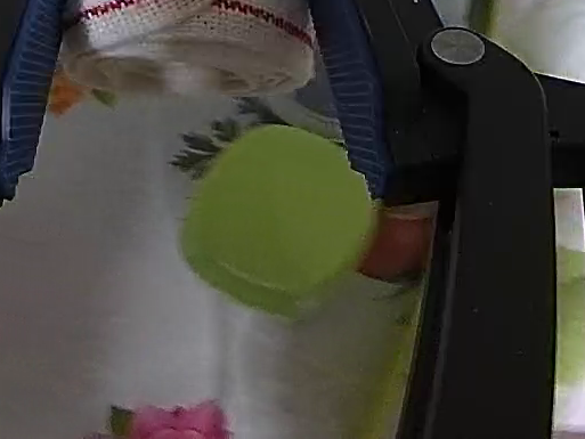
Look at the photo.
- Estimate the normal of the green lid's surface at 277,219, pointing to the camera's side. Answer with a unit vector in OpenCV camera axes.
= (0.02, -0.25, -0.97)
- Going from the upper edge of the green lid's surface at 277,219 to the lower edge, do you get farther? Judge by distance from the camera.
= nope
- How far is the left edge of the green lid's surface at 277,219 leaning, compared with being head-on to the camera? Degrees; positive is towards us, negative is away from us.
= 0
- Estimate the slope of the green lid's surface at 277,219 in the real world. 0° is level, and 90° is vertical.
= 3°
